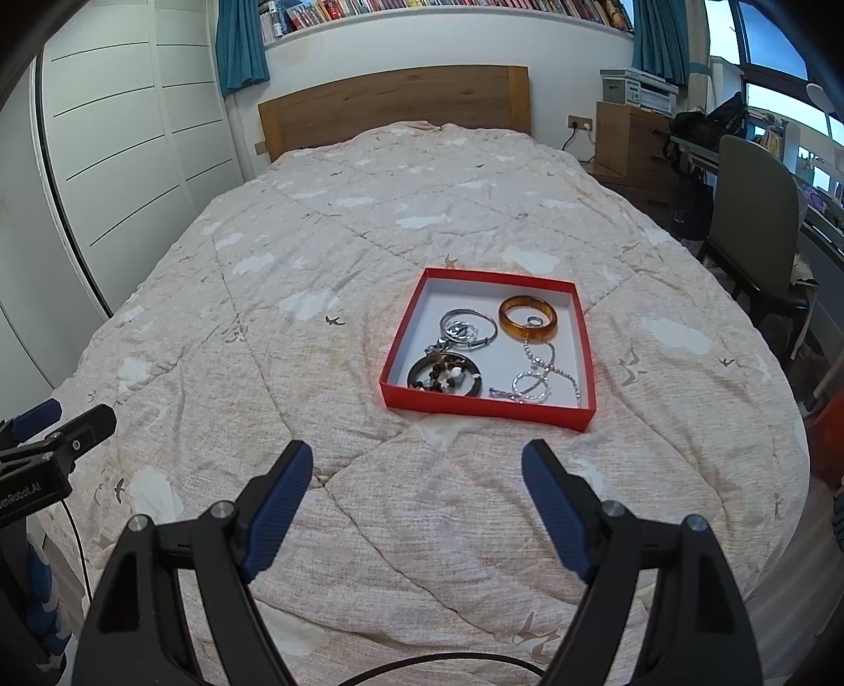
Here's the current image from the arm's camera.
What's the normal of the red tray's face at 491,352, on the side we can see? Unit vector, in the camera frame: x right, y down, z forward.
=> (-0.06, -0.71, -0.70)
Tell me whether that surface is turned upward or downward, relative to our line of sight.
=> Up
